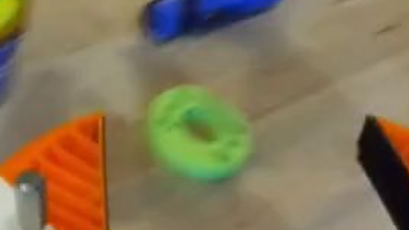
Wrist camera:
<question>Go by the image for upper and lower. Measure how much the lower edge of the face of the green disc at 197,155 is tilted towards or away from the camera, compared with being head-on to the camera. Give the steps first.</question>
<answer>Normal (right, down, forward): [0.39, -0.59, -0.71]
Result: 35 degrees towards the camera</answer>
